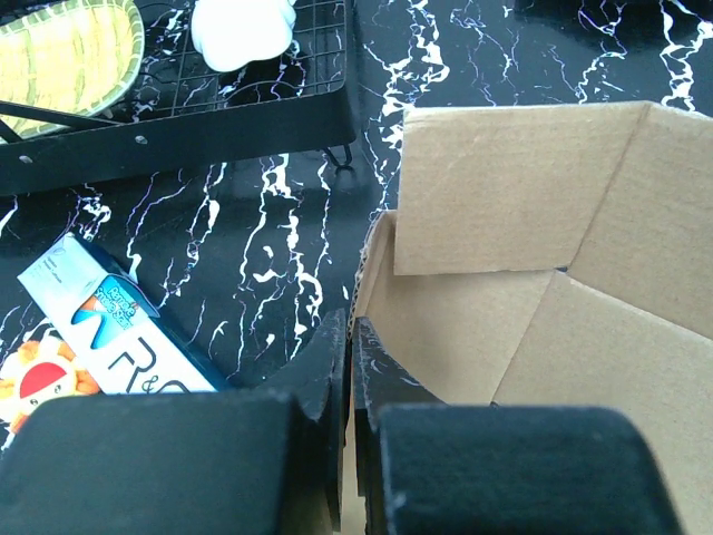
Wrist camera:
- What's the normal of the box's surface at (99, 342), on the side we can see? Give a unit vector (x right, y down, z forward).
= (-0.15, -0.43, -0.89)
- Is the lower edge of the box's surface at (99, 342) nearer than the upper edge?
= Yes
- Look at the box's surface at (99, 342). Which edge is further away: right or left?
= The left edge
